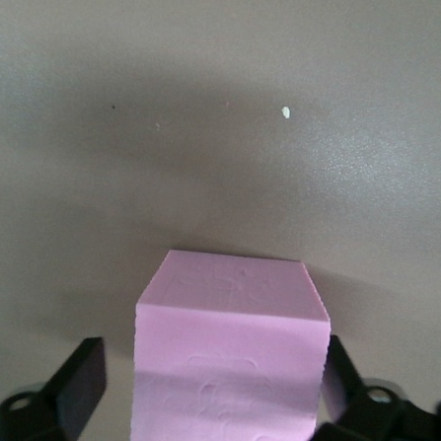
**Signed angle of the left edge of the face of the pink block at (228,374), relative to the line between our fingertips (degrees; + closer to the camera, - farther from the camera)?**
-3

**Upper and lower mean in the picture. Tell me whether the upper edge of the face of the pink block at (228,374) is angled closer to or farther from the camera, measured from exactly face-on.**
closer

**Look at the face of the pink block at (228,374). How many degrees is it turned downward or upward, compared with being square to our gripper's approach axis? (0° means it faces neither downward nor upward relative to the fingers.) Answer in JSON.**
{"direction": "down", "degrees": 1}

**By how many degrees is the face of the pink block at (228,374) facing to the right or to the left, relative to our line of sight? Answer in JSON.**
{"direction": "left", "degrees": 5}

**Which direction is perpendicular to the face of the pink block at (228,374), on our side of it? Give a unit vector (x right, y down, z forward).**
[-0.09, 0.18, -0.98]

